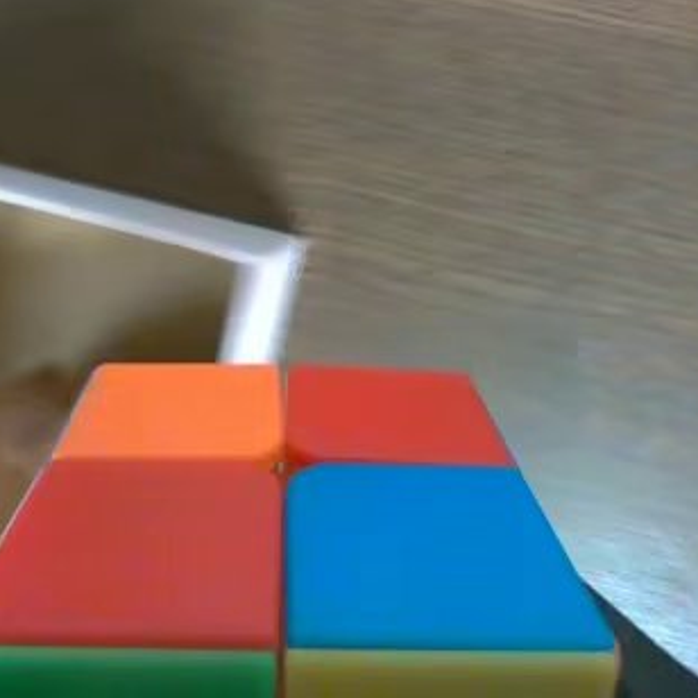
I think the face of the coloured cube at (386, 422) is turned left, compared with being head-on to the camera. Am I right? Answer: no
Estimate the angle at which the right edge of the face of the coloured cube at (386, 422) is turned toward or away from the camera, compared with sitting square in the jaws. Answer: away by 3°
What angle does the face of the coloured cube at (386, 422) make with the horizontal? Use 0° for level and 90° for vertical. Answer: 76°
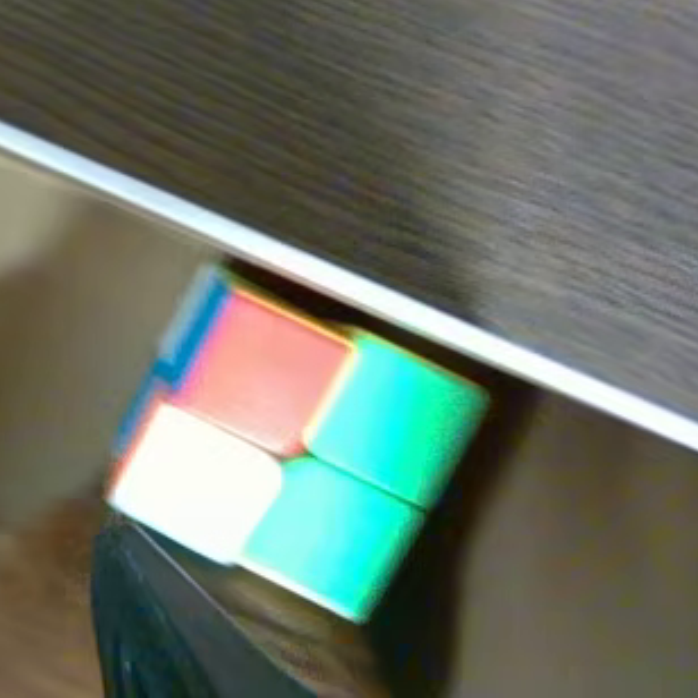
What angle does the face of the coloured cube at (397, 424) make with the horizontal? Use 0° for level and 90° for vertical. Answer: 5°
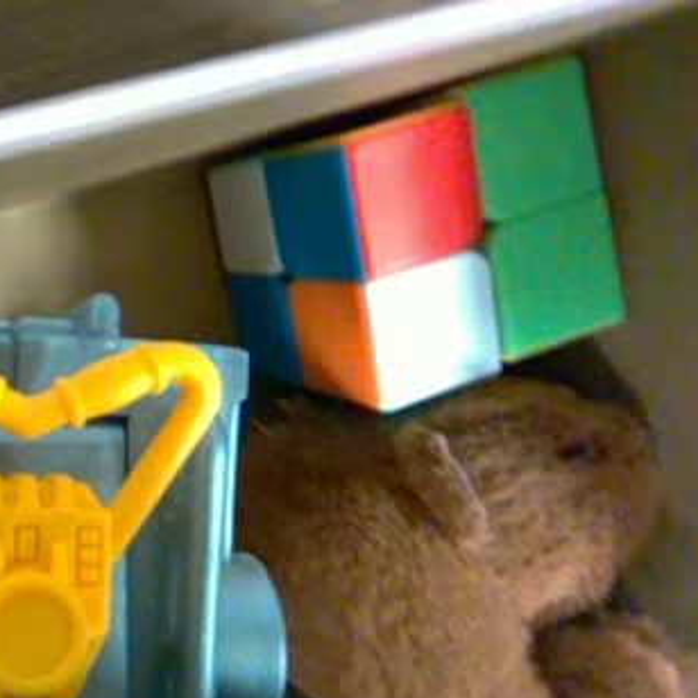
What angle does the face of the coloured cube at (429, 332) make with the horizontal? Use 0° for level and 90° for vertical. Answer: 3°
